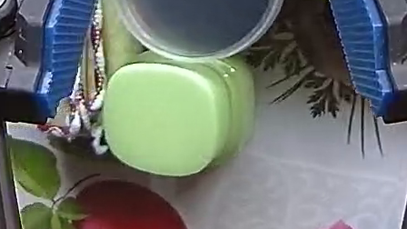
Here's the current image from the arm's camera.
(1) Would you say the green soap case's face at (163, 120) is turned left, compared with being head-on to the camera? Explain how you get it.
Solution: Normal (right, down, forward): [-0.31, 0.22, -0.92]
Result: Yes
